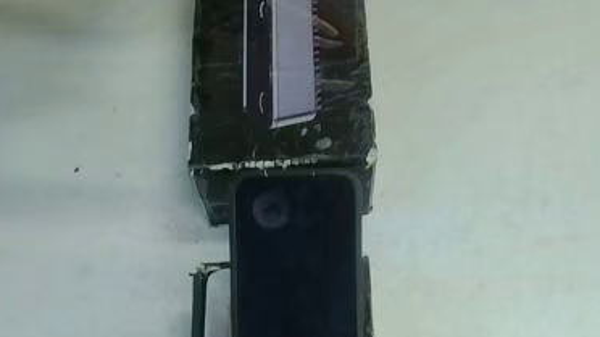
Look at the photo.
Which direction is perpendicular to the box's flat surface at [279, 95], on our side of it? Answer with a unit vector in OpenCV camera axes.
(-0.10, -0.65, -0.75)
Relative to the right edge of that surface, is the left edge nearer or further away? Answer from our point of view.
further away
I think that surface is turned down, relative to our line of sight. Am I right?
no
